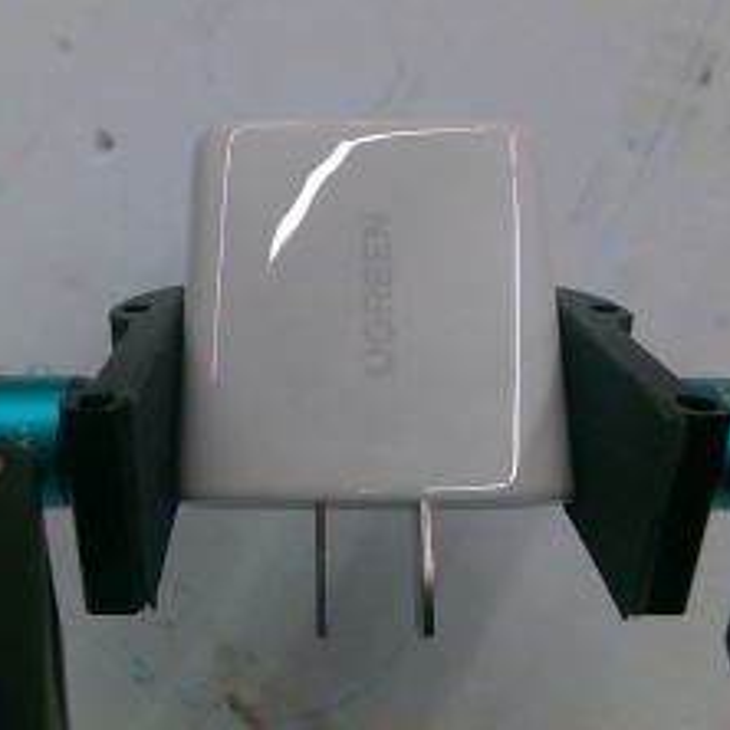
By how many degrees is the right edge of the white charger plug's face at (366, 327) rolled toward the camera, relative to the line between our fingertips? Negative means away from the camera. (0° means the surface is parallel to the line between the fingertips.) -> 3
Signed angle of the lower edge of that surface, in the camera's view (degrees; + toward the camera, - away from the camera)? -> 13
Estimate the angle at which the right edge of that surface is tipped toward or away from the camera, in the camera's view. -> 3° away from the camera.
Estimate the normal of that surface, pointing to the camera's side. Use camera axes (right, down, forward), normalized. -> (0.04, -0.17, -0.98)
